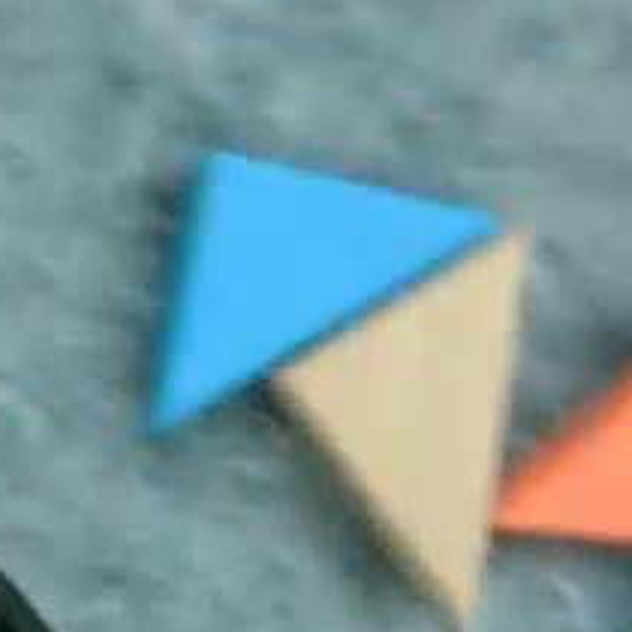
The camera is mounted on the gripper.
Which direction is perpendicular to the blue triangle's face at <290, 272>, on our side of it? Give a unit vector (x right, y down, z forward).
(0.34, -0.04, -0.94)
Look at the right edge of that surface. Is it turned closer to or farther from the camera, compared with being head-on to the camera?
Farther
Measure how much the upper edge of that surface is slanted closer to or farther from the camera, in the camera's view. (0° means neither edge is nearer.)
Farther by 4 deg
